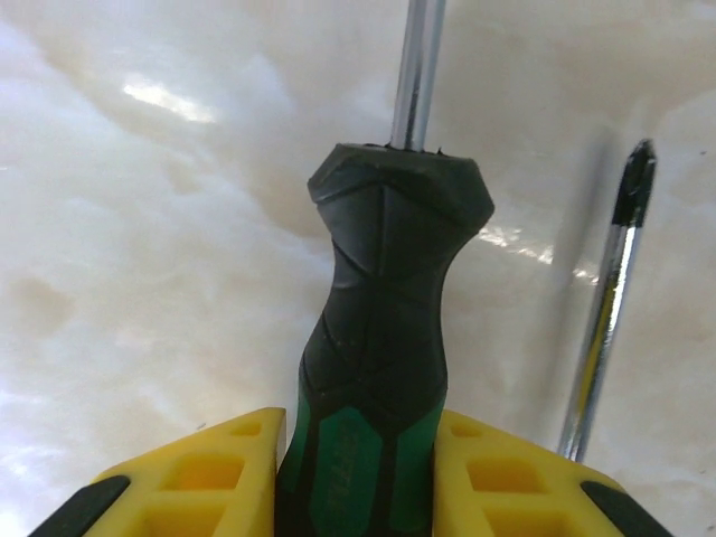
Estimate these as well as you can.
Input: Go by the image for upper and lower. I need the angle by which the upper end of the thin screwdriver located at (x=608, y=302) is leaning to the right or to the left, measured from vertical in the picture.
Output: right by 13 degrees
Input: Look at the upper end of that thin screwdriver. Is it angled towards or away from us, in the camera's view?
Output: towards
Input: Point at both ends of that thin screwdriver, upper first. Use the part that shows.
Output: (x=646, y=140) and (x=570, y=459)
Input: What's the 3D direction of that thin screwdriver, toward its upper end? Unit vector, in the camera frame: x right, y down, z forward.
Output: x=-0.01, y=-0.93, z=-0.38
